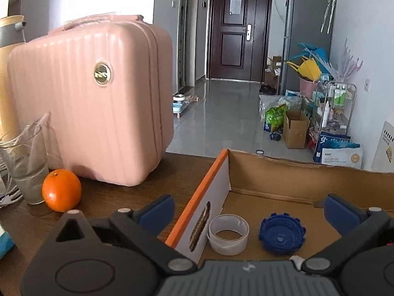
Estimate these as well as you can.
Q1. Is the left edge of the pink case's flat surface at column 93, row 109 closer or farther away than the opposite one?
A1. Farther away

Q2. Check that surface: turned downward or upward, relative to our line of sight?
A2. Downward

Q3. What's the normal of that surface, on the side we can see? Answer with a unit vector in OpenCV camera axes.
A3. [-0.21, 0.49, -0.85]

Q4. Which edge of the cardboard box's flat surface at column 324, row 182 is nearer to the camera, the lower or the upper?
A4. The upper edge

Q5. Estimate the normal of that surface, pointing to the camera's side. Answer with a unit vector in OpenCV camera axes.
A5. [-0.38, 0.43, -0.82]

